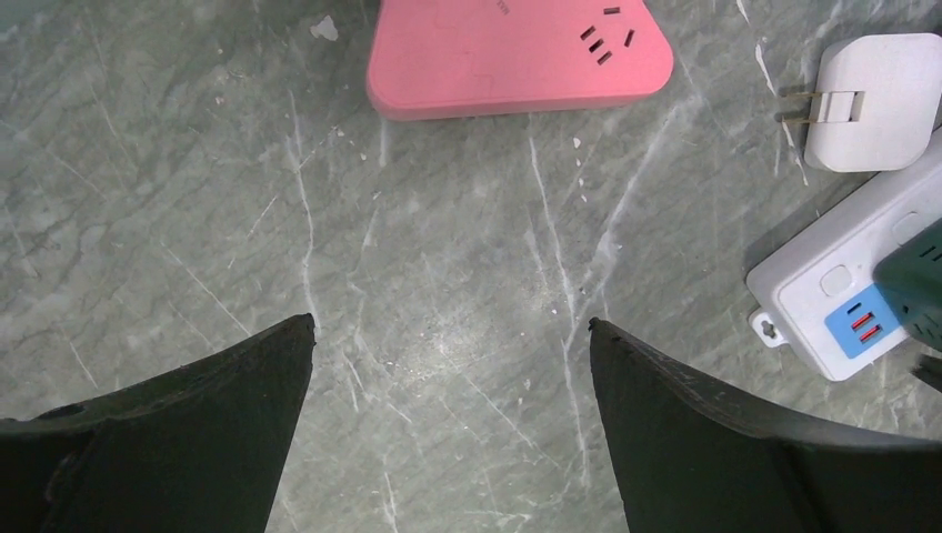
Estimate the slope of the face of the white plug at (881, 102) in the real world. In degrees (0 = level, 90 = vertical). 2 degrees.
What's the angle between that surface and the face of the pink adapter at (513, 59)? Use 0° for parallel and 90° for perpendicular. 12 degrees.
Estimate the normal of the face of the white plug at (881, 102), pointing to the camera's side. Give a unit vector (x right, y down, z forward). x=0.02, y=0.31, z=-0.95
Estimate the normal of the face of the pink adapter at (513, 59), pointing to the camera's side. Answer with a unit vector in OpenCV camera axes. x=0.19, y=0.18, z=-0.96
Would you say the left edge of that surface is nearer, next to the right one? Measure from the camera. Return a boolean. True
